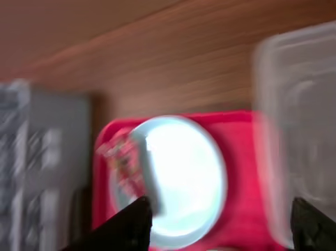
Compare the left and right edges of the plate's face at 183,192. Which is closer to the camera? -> Right
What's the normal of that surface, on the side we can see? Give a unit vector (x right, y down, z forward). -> [-0.56, -0.05, -0.82]
